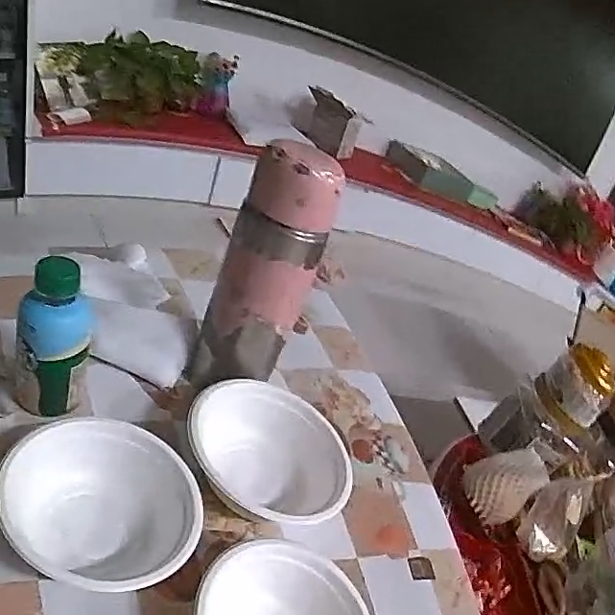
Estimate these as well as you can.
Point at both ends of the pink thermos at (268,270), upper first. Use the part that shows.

(314,141) and (216,399)

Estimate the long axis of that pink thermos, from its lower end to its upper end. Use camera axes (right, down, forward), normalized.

x=0.40, y=-0.78, z=-0.49

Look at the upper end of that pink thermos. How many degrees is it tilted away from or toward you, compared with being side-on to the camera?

29° toward

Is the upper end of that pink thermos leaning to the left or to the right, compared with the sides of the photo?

right

